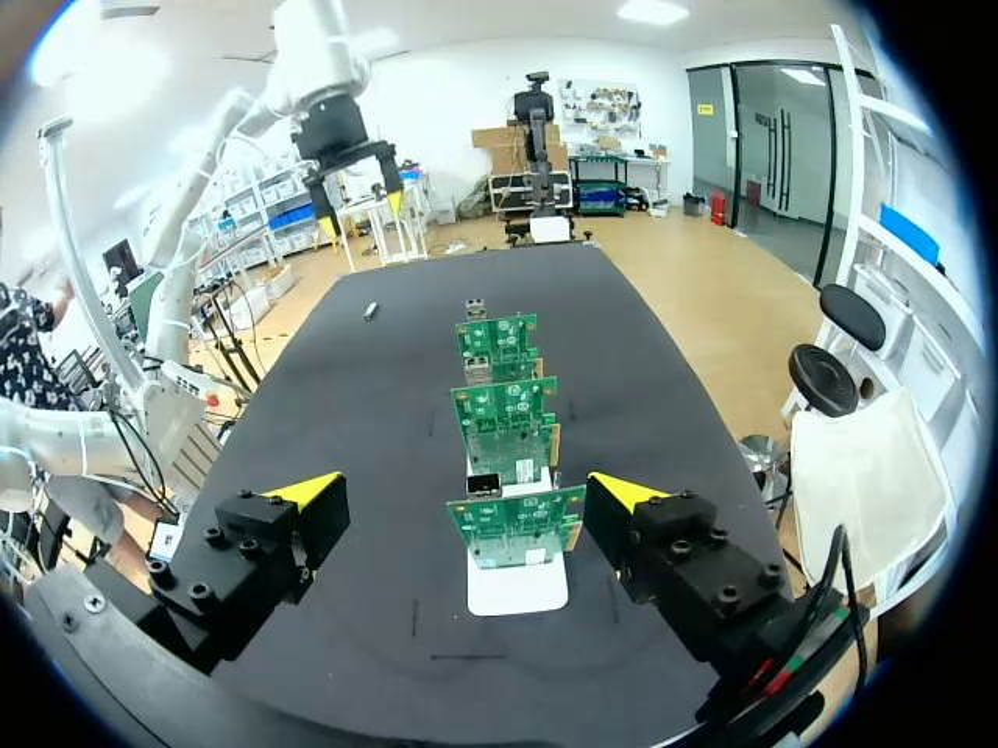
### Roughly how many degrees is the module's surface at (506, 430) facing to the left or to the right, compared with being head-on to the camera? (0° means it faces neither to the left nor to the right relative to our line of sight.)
6° right.

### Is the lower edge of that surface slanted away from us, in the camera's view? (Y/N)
Y

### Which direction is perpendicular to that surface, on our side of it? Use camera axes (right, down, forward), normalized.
[0.06, 0.64, -0.77]

